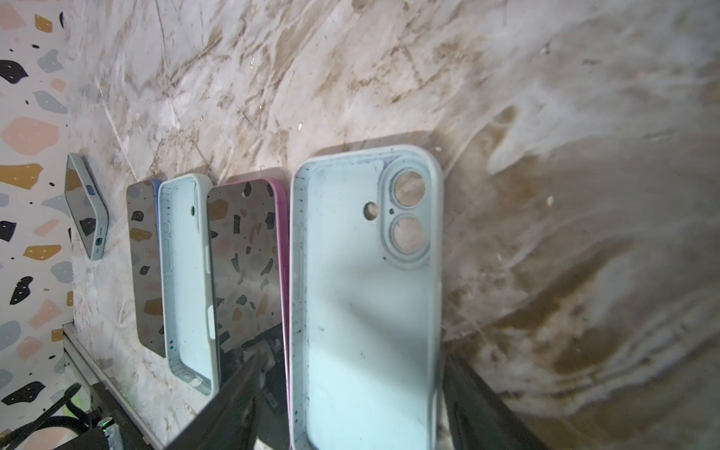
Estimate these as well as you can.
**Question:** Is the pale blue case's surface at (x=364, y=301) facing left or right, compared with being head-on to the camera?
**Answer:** left

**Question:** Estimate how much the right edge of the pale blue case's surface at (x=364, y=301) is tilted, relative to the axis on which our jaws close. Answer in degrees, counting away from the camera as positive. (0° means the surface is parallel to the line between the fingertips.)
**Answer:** -32

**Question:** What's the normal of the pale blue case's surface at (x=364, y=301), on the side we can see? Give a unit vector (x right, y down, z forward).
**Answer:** x=-0.51, y=0.03, z=-0.86

